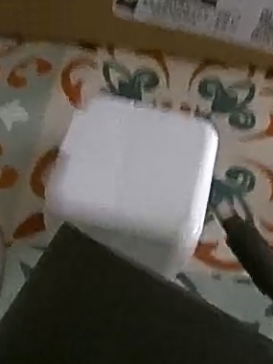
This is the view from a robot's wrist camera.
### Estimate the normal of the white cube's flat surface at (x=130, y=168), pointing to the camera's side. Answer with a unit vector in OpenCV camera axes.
(0.11, -0.50, -0.86)

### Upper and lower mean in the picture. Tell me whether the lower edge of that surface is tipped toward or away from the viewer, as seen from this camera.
toward the viewer

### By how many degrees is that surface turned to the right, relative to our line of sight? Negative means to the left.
7

